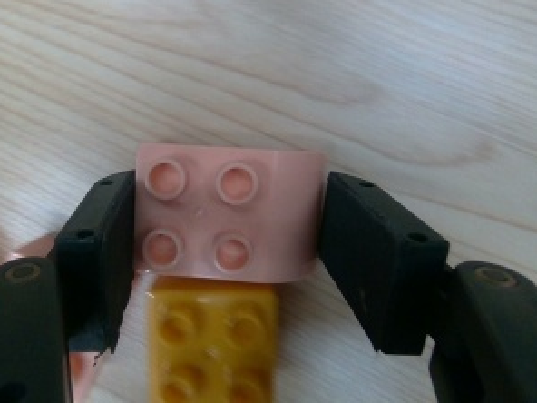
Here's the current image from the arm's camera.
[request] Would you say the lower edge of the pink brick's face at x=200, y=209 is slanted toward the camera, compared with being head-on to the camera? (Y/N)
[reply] N
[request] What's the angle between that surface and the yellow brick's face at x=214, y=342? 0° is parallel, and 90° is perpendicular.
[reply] 7°
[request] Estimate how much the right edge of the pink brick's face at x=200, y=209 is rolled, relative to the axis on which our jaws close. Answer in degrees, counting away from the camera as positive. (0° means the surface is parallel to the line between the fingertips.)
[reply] -7
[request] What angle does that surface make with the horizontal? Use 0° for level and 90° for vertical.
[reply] 2°
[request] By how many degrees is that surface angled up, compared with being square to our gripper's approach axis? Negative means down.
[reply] 13
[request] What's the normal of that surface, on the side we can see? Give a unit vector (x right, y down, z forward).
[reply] (0.08, 0.13, -0.99)
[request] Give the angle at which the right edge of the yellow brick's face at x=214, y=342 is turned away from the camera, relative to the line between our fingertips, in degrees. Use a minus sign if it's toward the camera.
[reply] -3
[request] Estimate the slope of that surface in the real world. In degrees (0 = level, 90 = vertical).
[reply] 7°
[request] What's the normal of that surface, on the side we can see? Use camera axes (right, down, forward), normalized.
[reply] (0.14, 0.03, -0.99)
